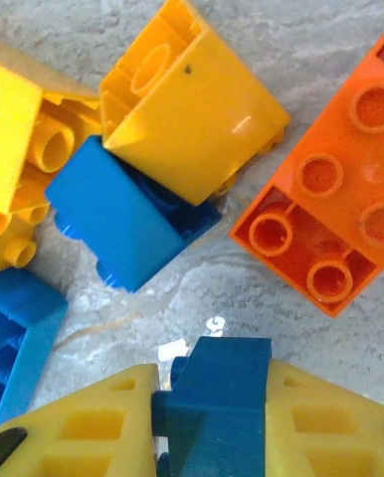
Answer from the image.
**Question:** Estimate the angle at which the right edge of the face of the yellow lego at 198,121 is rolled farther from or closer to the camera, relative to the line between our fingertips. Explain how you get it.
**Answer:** Normal (right, down, forward): (0.20, 0.68, -0.71)
Line between the fingertips: (1.00, -0.02, -0.04)
Result: 12° farther from the camera

